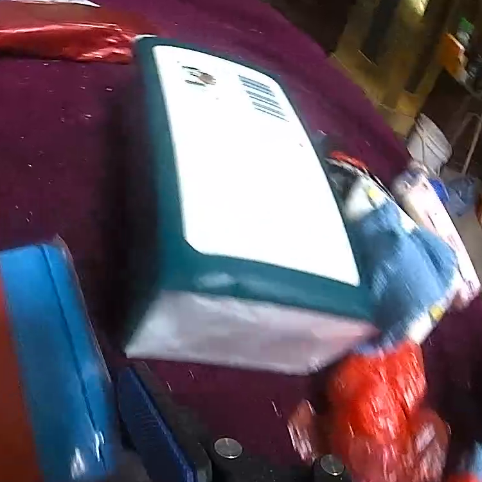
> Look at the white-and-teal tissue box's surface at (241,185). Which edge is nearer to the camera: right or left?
the left edge
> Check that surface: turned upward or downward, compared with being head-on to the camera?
upward
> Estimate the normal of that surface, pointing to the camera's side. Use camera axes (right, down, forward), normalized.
[0.45, -0.56, -0.69]
